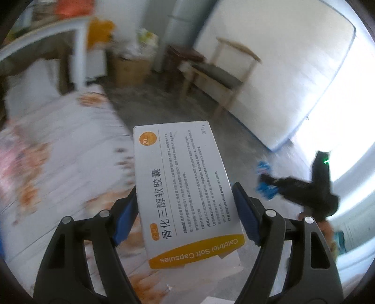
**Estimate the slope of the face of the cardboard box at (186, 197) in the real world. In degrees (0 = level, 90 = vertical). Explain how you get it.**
Normal (right, down, forward): [0.15, -0.50, -0.85]
Up: [0.31, -0.58, -0.75]
Result: 12°

